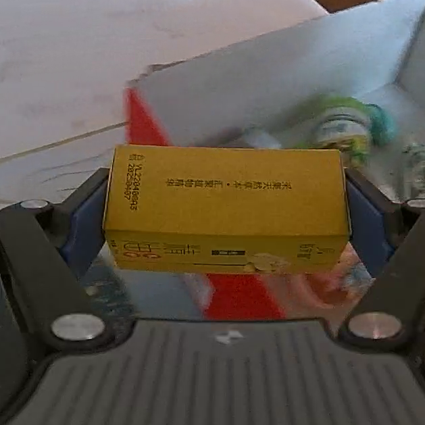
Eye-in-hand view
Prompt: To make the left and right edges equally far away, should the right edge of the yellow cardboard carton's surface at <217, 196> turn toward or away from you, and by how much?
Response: Turn it 1° toward me

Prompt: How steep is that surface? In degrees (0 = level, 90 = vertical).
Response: 10°

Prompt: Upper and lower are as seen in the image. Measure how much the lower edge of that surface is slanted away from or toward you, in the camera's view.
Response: 24° toward

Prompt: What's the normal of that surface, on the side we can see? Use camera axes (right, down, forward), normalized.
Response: [0.00, -0.38, -0.92]

